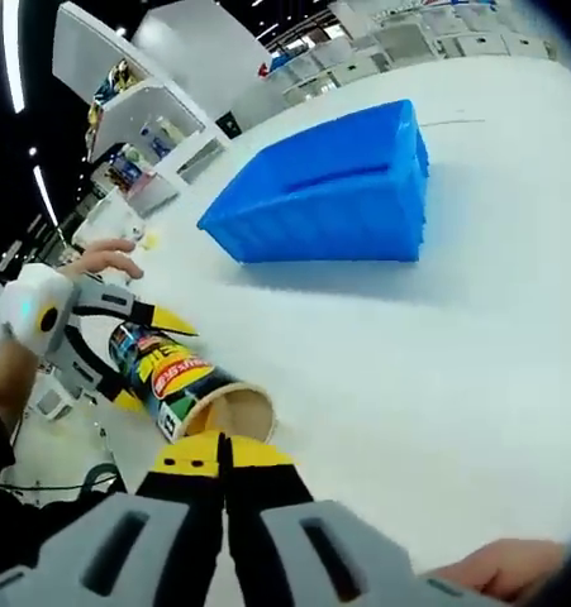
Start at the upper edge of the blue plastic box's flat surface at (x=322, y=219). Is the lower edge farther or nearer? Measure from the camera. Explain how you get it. Normal (right, down, forward): (-0.39, 0.86, -0.33)
Result: farther
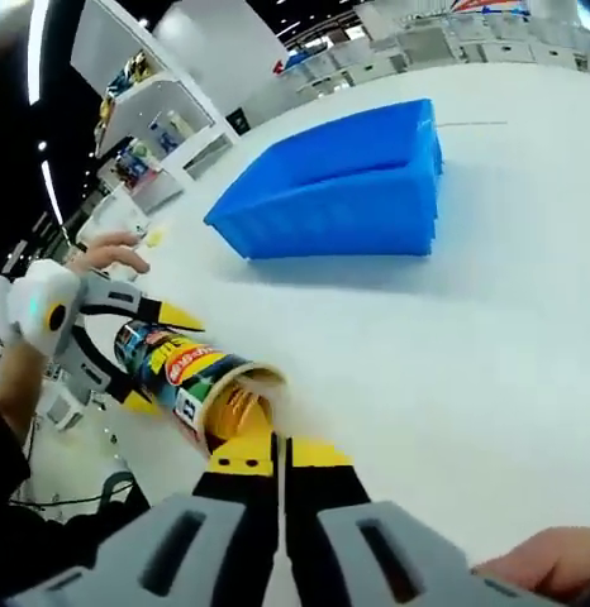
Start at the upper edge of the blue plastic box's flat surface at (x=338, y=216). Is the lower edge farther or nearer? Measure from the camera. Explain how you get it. Normal (right, down, forward): (-0.37, 0.87, -0.34)
Result: farther
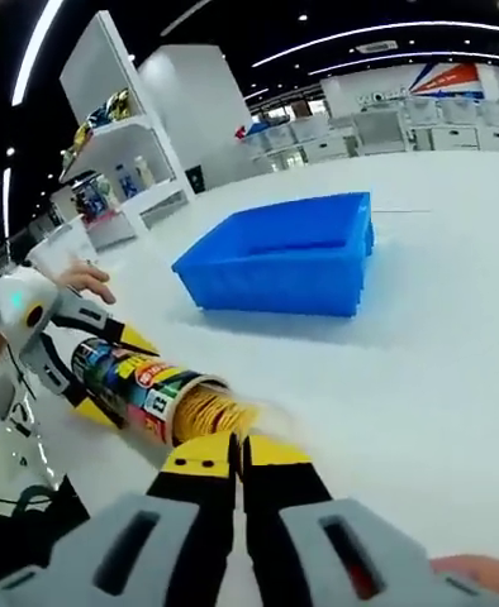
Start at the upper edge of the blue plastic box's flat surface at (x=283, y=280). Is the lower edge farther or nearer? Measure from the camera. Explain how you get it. Normal (right, down, forward): (-0.42, 0.71, -0.57)
Result: farther
